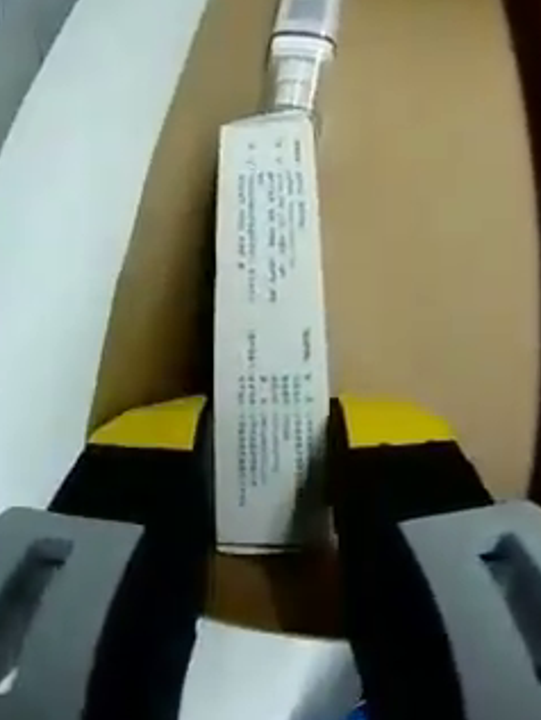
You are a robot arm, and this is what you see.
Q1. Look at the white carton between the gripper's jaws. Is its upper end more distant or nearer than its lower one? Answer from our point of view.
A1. more distant

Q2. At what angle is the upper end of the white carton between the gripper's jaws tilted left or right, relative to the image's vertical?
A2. left by 1 degree

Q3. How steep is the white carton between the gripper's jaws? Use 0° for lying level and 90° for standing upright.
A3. 1 degree

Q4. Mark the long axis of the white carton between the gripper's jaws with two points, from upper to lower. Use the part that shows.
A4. <264, 112> and <272, 551>

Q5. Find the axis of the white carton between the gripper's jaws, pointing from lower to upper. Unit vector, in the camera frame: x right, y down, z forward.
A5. (-0.02, -0.99, 0.12)

